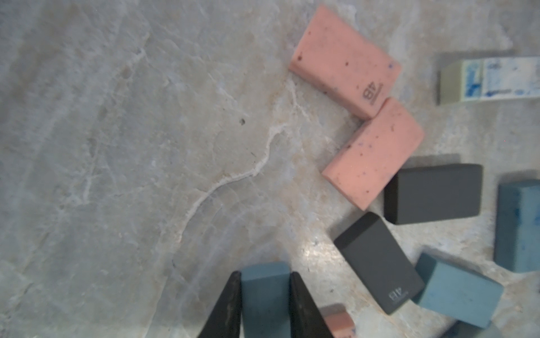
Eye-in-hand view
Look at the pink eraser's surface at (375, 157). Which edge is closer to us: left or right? the left edge
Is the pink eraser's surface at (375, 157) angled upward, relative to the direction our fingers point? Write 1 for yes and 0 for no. 1
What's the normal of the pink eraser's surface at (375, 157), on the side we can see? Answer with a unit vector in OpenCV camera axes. x=0.10, y=0.12, z=-0.99
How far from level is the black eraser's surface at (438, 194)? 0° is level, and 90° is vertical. 1°
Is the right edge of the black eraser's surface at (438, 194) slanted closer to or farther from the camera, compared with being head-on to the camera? farther
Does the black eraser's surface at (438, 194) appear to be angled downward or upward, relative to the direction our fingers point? up
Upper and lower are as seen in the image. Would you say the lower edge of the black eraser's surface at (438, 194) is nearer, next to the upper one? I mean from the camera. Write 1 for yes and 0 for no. 0
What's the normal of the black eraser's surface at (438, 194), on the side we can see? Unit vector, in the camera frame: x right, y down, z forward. x=0.11, y=0.11, z=-0.99
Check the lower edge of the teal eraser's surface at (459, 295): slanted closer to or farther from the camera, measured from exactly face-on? farther
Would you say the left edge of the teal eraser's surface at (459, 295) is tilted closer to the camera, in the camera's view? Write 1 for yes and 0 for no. 1
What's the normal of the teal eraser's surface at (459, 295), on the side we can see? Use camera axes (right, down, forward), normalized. x=0.10, y=0.10, z=-0.99
